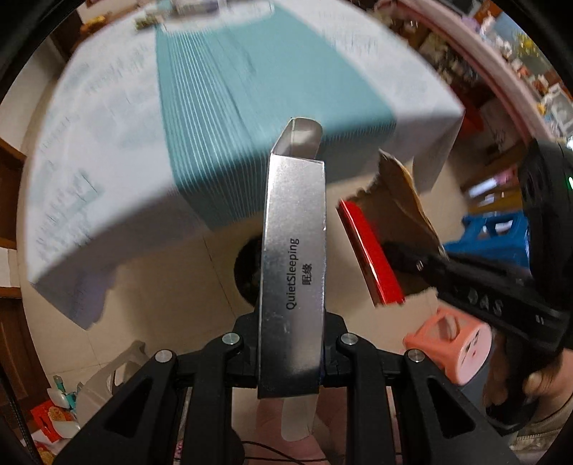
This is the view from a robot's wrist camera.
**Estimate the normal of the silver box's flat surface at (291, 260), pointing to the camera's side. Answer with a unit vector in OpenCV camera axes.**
[0.18, -0.26, -0.95]

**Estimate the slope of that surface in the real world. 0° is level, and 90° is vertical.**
6 deg

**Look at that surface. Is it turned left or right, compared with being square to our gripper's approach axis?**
right

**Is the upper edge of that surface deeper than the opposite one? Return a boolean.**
true

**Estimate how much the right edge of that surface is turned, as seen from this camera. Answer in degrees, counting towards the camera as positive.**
-12

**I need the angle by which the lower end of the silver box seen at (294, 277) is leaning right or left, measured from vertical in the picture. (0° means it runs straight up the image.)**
2 deg left

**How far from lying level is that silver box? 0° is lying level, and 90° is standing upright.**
4 deg

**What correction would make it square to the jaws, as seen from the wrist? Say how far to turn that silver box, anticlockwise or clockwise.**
turn it 2 deg anticlockwise

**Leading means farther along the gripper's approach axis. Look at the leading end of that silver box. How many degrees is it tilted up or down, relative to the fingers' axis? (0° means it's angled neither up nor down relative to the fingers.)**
62 deg up

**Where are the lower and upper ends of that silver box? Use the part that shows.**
(288, 399) and (297, 153)

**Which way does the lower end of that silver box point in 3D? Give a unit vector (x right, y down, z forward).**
[-0.04, 0.96, -0.26]

